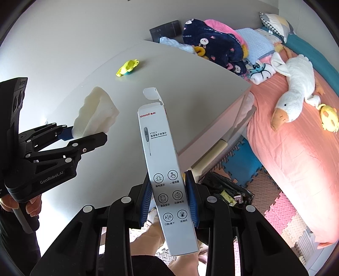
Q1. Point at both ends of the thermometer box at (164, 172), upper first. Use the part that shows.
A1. (146, 88) and (185, 254)

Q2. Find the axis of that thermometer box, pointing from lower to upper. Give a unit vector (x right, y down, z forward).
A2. (-0.23, -0.92, 0.31)

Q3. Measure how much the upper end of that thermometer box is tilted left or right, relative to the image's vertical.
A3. Left by 13°

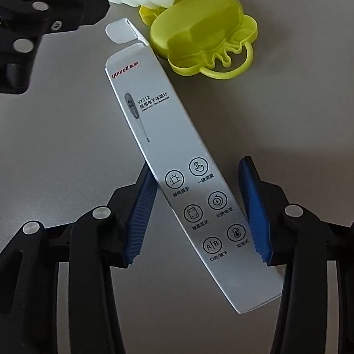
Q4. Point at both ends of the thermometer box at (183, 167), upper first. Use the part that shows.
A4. (114, 21) and (262, 305)

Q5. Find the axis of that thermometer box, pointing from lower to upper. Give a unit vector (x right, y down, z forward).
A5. (-0.45, -0.89, 0.04)

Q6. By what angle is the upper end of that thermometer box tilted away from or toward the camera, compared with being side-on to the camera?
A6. Away from the camera by 5°

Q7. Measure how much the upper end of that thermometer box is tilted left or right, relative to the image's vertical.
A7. Left by 28°

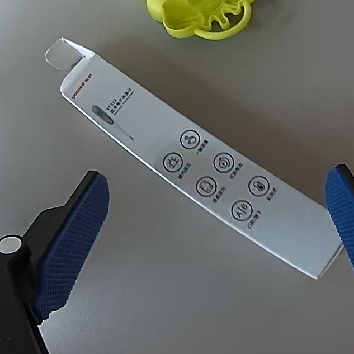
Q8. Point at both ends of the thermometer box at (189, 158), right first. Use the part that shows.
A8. (334, 258) and (51, 46)

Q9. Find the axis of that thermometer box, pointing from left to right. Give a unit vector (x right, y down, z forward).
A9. (0.77, 0.60, -0.24)

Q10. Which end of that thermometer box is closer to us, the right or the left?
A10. The right end

